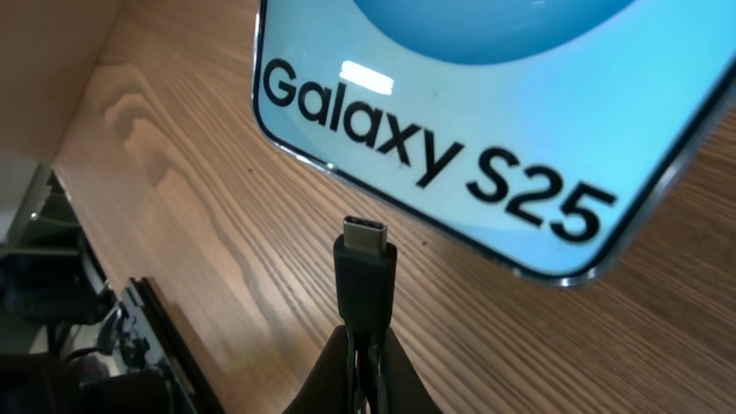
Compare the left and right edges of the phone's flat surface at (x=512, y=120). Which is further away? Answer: The left edge.
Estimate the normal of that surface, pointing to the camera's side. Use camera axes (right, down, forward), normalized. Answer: [-0.52, 0.28, -0.80]
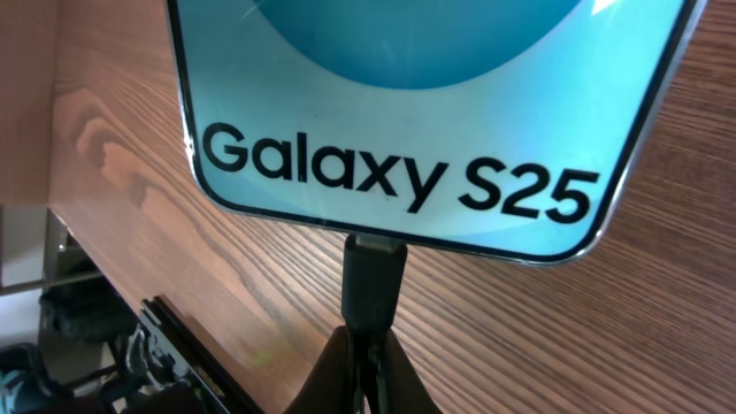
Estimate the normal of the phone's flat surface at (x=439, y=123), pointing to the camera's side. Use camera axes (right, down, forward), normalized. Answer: [-0.21, 0.41, -0.89]
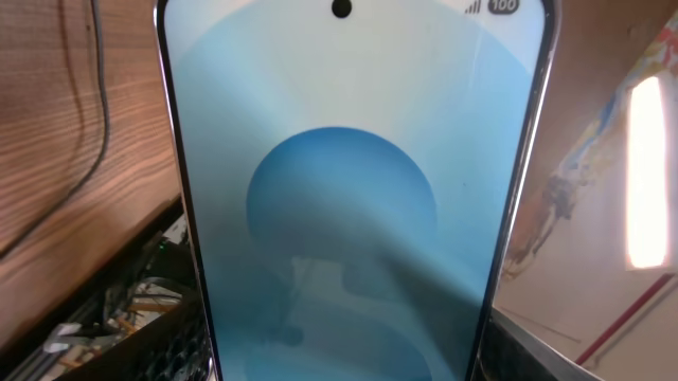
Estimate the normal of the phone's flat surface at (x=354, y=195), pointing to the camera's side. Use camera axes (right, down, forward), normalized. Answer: [-0.07, 0.36, -0.93]
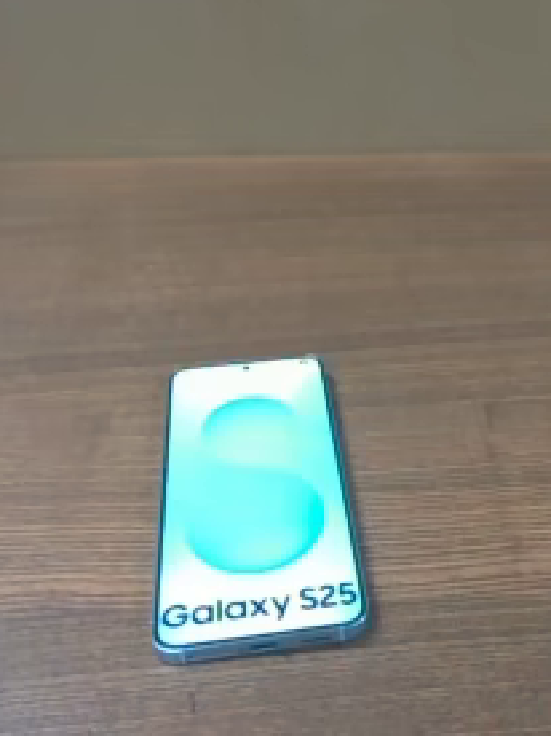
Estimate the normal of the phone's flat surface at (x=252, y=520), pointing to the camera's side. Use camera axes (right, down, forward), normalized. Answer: [-0.08, -0.79, -0.61]
